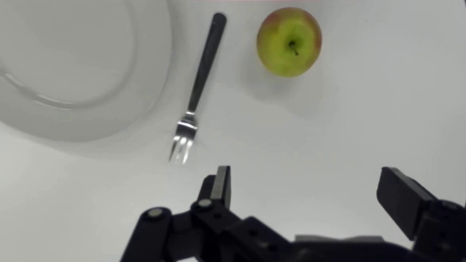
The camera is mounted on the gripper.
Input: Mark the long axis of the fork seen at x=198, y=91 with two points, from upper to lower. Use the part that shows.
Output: x=221, y=13 and x=176, y=163
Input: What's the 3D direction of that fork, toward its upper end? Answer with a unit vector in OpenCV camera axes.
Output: (0.32, -0.89, -0.32)
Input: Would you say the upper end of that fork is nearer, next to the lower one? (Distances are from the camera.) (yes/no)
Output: Yes
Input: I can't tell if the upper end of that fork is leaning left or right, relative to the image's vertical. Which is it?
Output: Right
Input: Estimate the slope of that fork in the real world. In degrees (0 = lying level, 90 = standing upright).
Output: 1 degree
